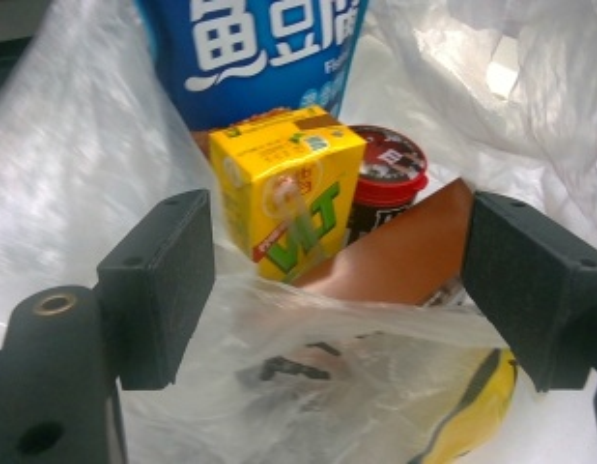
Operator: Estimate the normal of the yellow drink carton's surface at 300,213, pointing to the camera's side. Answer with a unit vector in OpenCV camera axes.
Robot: (0.58, 0.60, -0.55)
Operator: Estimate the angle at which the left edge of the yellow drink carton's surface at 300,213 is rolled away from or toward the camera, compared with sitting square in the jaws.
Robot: toward the camera by 37 degrees
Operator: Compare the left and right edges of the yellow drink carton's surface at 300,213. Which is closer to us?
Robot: the left edge
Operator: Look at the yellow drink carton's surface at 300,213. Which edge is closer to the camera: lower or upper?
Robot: the upper edge
